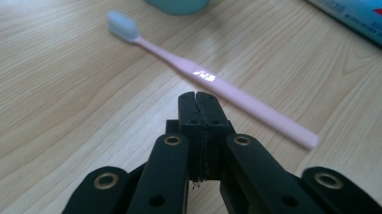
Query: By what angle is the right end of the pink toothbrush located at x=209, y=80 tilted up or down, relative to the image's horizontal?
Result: 30 deg down
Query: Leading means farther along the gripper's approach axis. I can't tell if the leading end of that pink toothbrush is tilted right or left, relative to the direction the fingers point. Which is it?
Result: Left
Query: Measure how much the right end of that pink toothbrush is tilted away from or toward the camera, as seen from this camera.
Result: 6 deg toward
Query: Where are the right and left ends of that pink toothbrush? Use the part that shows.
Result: x=317, y=144 and x=105, y=19
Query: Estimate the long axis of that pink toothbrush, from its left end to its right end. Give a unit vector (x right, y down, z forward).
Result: (0.85, 0.52, -0.09)
